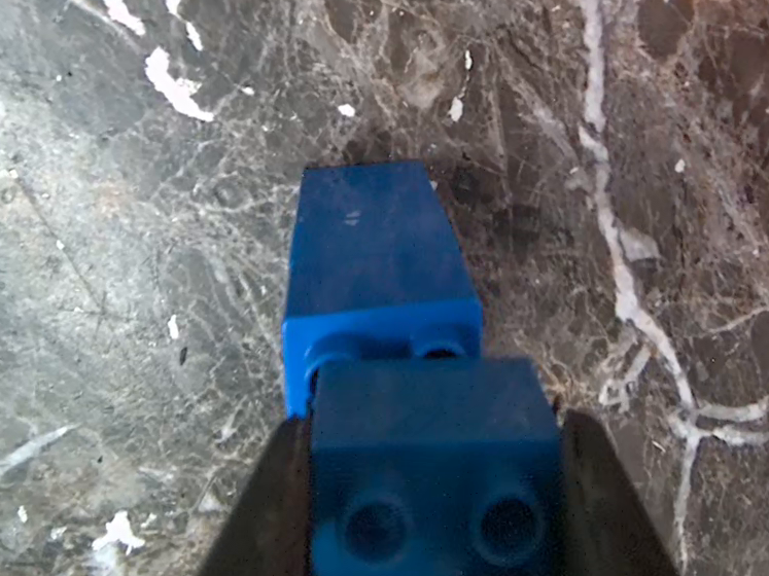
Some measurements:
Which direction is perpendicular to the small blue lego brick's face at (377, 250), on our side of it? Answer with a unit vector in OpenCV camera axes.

x=-0.04, y=-0.90, z=-0.44

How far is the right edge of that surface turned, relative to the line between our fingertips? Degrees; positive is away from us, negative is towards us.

-2

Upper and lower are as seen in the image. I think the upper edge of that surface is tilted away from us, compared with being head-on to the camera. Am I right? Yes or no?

yes

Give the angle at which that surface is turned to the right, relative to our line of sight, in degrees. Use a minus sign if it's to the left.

-6

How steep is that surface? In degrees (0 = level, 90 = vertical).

89°

